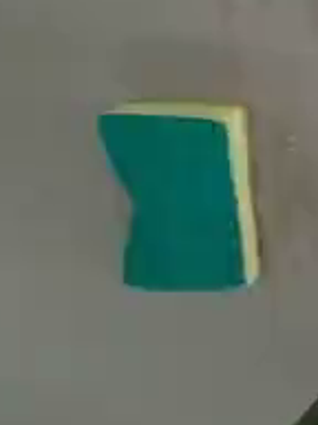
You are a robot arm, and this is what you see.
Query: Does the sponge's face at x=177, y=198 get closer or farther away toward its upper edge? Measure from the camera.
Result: Closer.
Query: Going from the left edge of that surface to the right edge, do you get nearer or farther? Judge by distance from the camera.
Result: Nearer.
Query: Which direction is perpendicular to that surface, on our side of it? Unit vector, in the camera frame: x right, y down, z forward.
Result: (-0.45, 0.42, -0.79)
